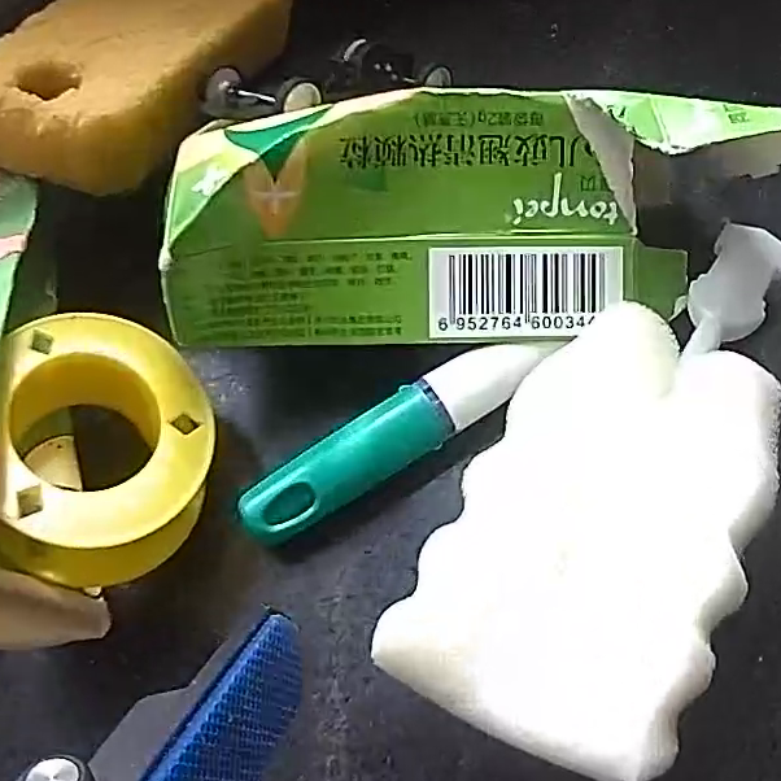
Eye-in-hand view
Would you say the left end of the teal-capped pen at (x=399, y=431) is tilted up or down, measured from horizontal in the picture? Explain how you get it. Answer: Ends: left (x=245, y=529); right (x=556, y=335)
Result: Down.
